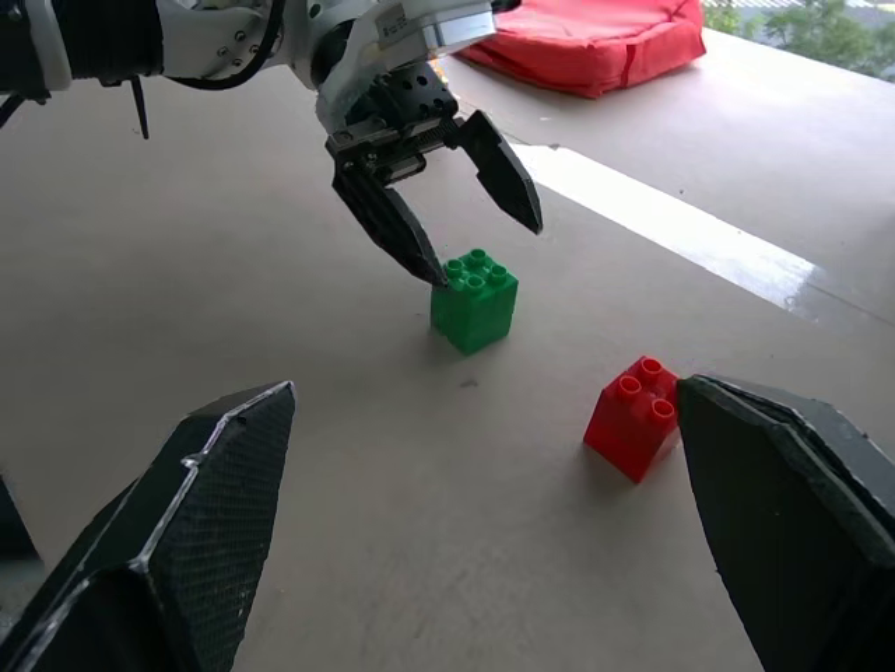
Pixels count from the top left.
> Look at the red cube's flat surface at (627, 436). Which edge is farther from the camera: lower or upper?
the lower edge
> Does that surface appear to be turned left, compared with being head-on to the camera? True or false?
true
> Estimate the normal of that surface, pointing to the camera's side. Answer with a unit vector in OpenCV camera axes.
(-0.70, 0.40, -0.59)
